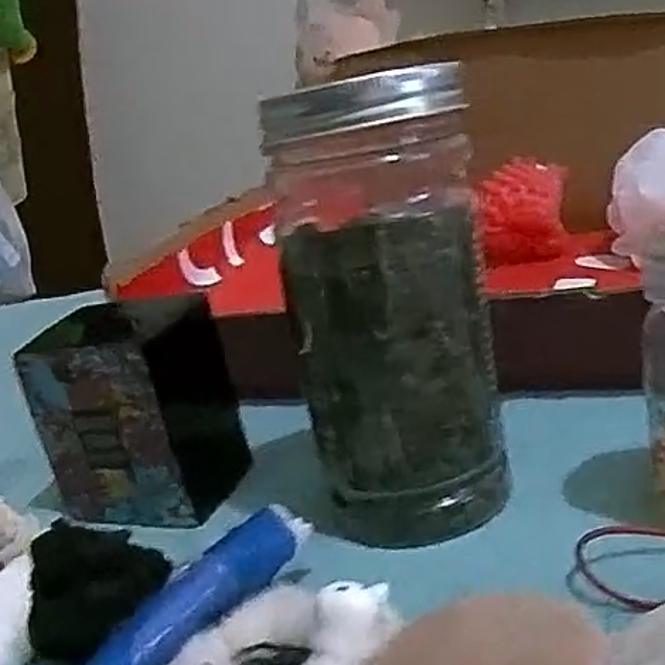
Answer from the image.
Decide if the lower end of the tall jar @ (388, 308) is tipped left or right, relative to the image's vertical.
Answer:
right
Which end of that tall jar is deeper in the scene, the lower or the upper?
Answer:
the lower end
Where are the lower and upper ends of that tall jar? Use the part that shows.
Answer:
(432, 543) and (362, 72)
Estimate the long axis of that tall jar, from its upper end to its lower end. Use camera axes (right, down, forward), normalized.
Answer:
(0.19, 0.95, 0.26)
